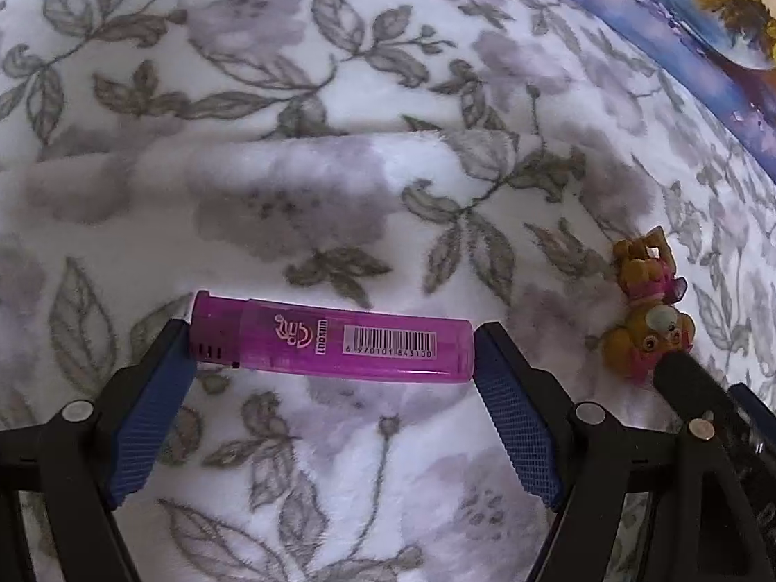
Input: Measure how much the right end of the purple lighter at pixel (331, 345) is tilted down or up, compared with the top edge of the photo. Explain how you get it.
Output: Ends: right (476, 354); left (188, 326)
Result: 5° down
